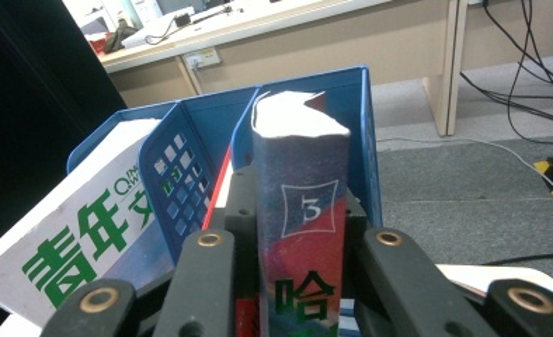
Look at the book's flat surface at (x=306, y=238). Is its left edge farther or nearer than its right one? nearer
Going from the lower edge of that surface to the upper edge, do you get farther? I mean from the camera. no
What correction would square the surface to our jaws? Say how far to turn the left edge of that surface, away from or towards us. turn it away from us by 3°
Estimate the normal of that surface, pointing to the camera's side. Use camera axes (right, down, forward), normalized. (0.12, 0.29, -0.95)
